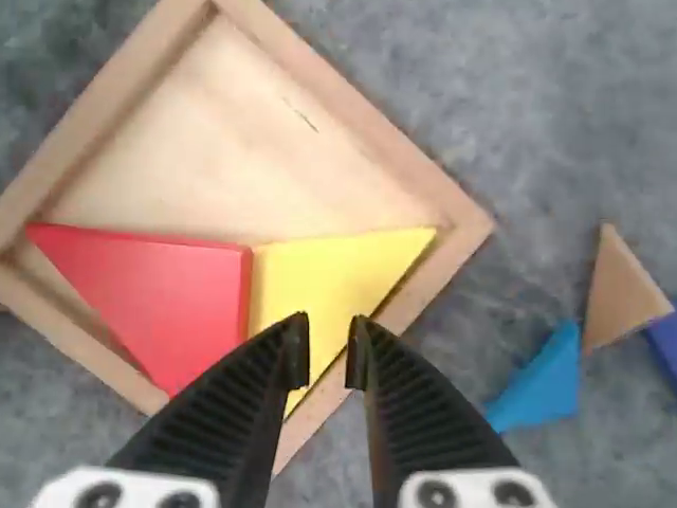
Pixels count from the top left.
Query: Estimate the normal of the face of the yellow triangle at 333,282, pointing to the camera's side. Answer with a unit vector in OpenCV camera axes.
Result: x=0.06, y=0.13, z=-0.99
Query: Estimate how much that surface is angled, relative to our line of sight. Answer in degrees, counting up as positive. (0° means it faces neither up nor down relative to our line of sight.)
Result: -11
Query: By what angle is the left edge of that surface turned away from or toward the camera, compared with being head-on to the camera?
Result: Toward by 3°
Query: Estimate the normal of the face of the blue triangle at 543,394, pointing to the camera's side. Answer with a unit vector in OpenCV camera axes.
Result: x=0.08, y=0.19, z=-0.98
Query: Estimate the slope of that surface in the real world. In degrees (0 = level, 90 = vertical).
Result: 3°
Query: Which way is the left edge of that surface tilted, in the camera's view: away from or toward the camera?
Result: Toward
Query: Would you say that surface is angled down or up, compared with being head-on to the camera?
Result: Down
